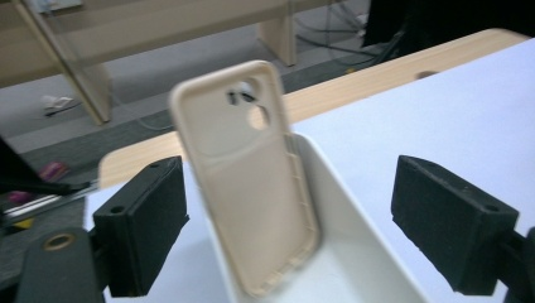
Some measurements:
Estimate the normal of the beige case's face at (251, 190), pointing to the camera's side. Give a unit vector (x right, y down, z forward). x=0.60, y=0.13, z=-0.79
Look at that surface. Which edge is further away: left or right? the right edge
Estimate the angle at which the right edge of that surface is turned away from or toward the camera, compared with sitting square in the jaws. away from the camera by 37 degrees
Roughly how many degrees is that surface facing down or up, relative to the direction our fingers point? up by 8 degrees
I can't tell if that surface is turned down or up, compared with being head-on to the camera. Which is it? down
